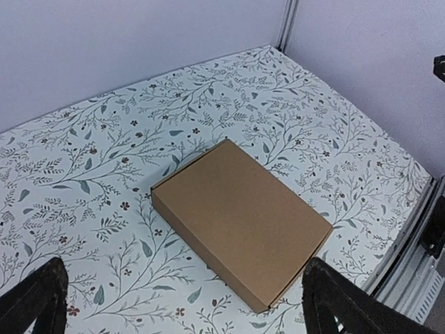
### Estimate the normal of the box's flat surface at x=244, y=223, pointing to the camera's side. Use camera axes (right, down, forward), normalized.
x=0.15, y=-0.60, z=-0.79

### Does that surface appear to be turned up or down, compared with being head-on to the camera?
up

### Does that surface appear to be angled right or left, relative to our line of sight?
right

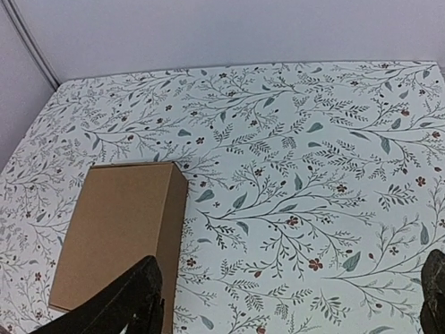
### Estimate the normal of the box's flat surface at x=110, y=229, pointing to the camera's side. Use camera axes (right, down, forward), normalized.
x=-0.29, y=-0.57, z=-0.77

